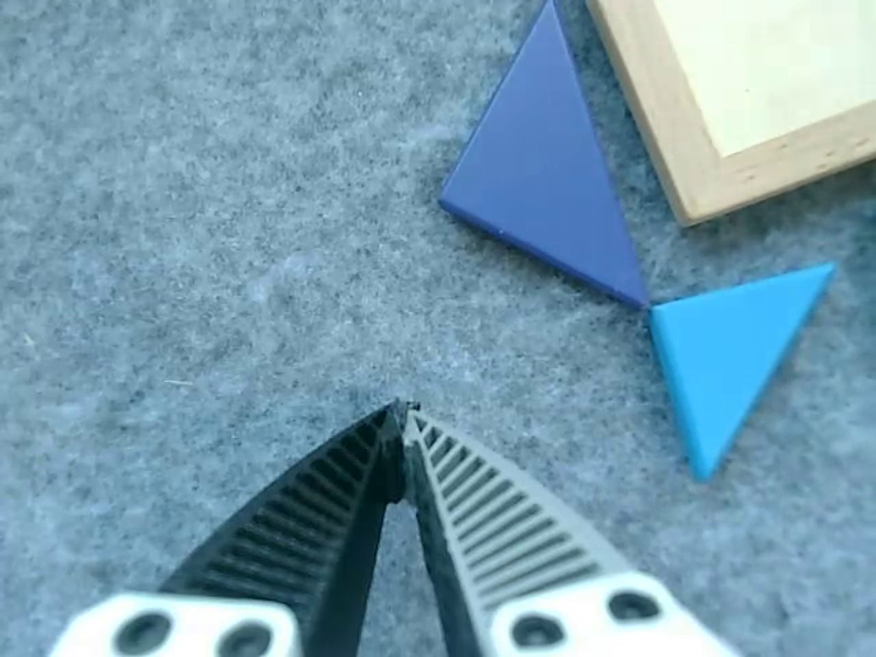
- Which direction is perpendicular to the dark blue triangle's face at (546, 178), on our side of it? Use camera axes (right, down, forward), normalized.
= [-0.16, -0.06, -0.99]
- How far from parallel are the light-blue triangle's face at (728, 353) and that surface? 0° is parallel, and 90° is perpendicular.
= 1°
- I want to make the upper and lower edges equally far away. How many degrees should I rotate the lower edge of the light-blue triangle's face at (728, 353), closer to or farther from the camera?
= turn it 3° farther from the camera
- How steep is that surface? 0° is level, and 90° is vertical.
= 1°
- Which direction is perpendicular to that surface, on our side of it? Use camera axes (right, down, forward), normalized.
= [-0.16, -0.08, -0.98]
